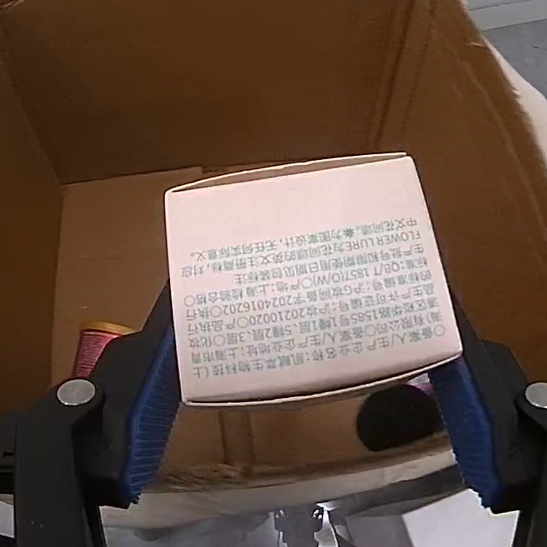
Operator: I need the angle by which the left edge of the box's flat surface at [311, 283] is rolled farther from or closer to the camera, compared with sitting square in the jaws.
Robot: 1° closer
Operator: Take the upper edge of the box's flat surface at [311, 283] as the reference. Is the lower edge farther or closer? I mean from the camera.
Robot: closer
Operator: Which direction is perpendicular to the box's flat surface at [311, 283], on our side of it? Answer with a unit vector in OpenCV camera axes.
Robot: (-0.04, -0.28, -0.96)
